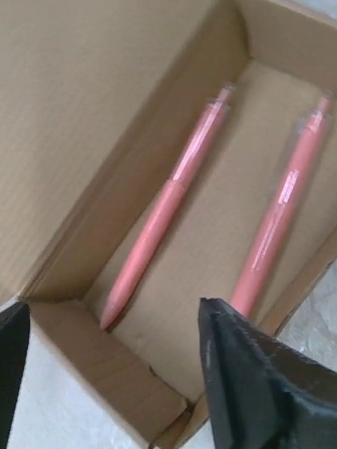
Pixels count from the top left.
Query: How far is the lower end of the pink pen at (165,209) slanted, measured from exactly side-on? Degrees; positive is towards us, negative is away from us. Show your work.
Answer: Ends: lower (101,328); upper (230,84)
Axis, upper to lower (right, down, forward): (-0.47, 0.88, 0.08)
Result: -4
